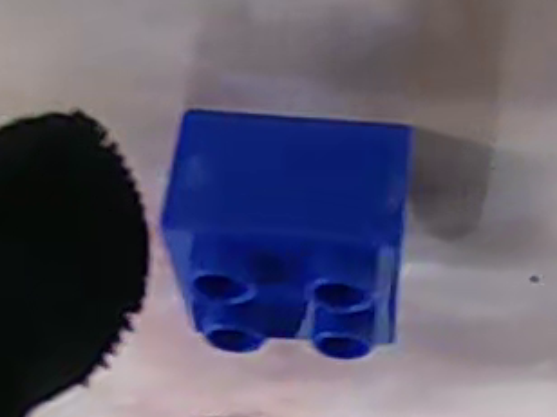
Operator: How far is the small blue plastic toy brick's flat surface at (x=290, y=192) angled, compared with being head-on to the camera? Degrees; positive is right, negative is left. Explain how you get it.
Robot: Normal (right, down, forward): x=-0.02, y=-0.67, z=-0.74
Result: 0
